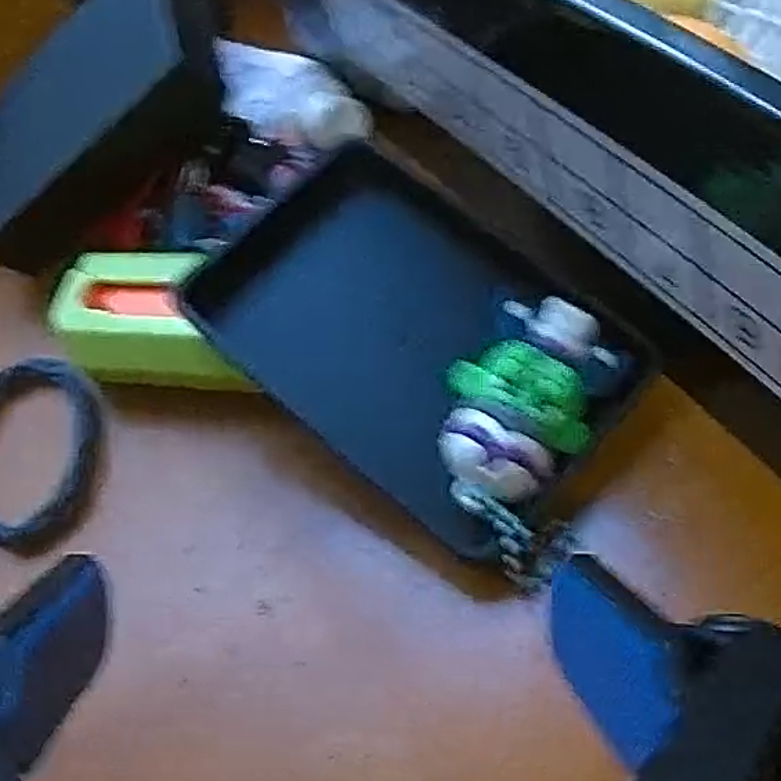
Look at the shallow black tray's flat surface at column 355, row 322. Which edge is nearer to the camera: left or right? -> Right
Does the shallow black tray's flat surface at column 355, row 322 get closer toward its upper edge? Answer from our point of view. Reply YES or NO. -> NO
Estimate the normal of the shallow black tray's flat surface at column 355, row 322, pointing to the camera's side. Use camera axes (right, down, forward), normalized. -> (-0.15, -0.42, -0.89)
